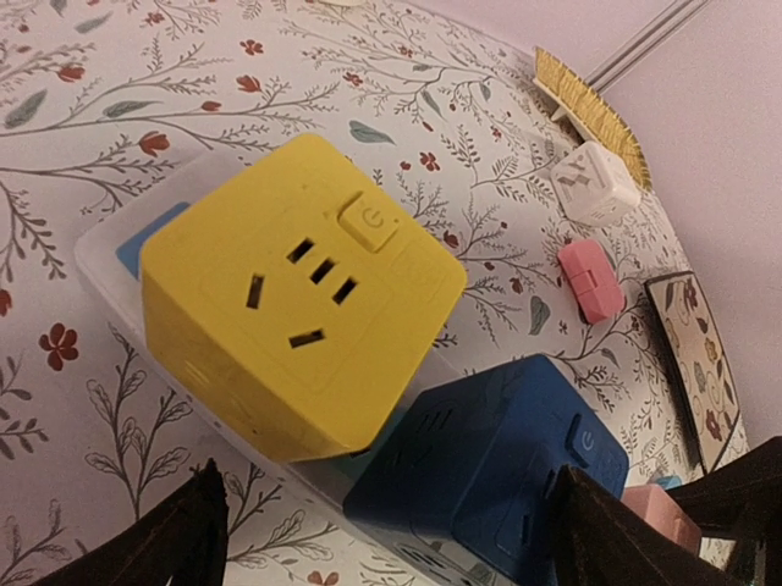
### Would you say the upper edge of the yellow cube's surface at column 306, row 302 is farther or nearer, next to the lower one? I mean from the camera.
farther

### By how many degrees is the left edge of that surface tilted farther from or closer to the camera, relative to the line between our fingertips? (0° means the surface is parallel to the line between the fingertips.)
28° closer to the camera

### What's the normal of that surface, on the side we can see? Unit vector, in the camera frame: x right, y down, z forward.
x=0.48, y=-0.38, z=-0.79

